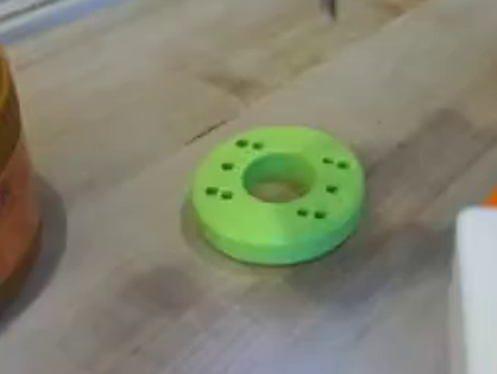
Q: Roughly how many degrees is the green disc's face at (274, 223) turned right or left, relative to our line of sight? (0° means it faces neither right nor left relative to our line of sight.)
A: 4° left.
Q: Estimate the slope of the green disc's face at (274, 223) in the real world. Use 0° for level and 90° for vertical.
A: 1°.
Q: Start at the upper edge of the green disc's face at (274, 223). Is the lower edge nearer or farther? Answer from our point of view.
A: Nearer.
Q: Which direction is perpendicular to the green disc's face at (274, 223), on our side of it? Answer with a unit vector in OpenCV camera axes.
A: (-0.07, -0.70, -0.71)
